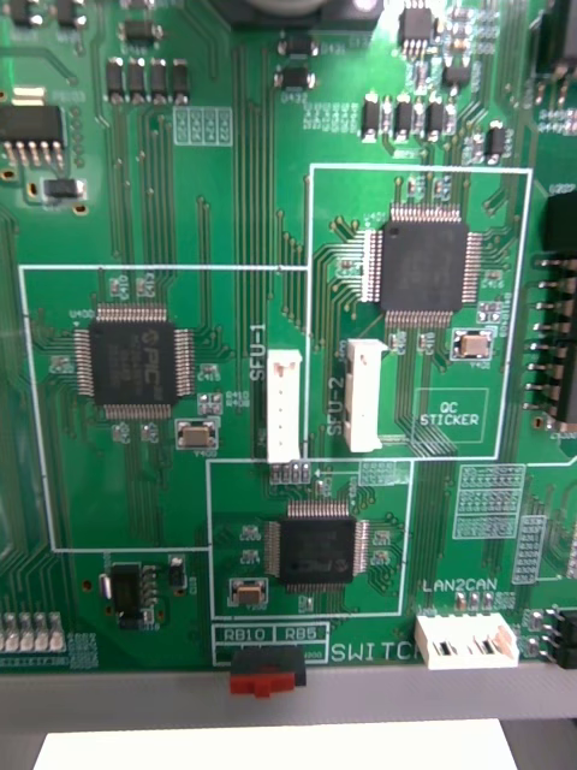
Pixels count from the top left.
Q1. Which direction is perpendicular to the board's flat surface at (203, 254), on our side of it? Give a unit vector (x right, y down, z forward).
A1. (0.06, 0.24, -0.97)

